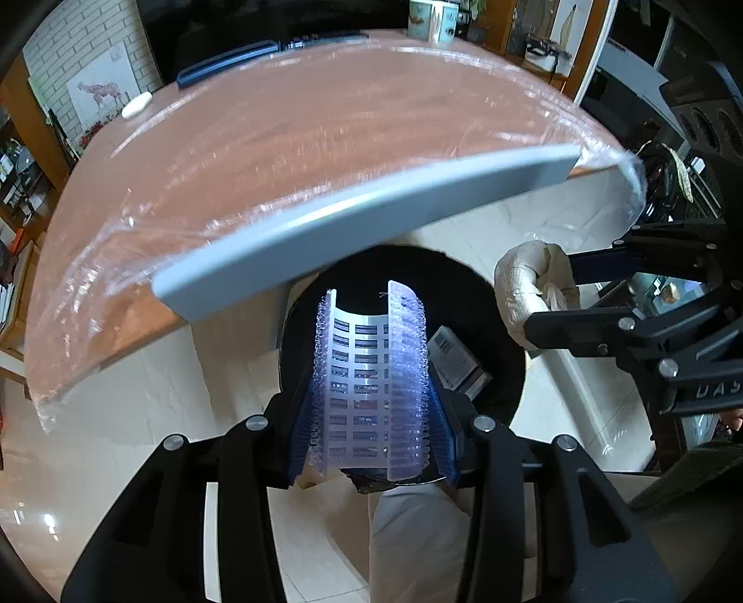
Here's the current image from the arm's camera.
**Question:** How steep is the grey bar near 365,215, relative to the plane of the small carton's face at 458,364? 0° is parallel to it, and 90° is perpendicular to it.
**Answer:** 36°

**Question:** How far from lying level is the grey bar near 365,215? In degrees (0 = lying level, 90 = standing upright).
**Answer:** 1°

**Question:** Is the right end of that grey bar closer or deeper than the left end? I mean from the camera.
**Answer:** deeper

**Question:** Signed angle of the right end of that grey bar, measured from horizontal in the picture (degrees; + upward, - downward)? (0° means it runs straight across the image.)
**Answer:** 20

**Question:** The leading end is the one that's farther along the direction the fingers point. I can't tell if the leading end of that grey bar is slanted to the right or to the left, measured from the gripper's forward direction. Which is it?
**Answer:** to the right

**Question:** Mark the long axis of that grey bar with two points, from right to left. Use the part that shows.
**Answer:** 582,156 and 160,310

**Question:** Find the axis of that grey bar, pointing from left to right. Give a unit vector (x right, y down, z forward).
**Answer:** (0.90, -0.40, 0.18)

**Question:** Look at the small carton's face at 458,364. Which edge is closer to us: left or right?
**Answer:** the right edge

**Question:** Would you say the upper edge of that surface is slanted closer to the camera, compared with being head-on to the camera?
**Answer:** no

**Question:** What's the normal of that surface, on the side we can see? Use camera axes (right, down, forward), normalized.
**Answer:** (-0.69, -0.37, -0.62)

